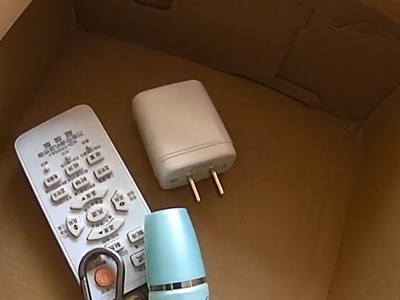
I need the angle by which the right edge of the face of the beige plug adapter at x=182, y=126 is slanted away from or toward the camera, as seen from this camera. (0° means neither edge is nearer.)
away by 5 degrees

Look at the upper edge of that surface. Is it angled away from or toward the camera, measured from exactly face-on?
away

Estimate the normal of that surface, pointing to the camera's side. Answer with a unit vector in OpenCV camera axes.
[0.12, -0.44, -0.89]

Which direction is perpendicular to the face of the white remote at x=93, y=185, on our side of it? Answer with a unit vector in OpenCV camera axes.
[0.19, -0.37, -0.91]

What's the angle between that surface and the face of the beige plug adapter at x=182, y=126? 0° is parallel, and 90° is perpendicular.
6 degrees

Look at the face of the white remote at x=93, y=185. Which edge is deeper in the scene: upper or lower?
upper

